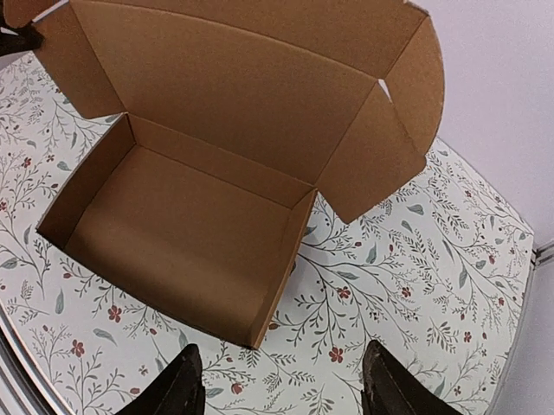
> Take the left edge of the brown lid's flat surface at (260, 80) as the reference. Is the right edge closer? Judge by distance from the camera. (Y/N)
Y
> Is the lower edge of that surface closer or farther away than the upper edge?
farther away
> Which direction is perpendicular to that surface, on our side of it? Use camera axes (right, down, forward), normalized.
x=-0.36, y=0.87, z=-0.34
